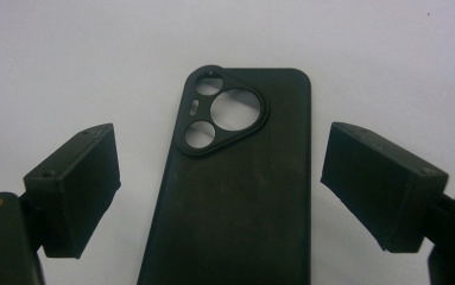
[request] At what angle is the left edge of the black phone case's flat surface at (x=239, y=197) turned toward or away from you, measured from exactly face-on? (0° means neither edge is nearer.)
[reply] 4 degrees away
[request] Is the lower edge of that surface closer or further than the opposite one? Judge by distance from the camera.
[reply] closer
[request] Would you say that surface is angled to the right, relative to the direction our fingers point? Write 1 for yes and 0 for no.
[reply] 0
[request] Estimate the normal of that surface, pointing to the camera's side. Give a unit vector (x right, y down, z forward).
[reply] [-0.11, -0.43, -0.90]
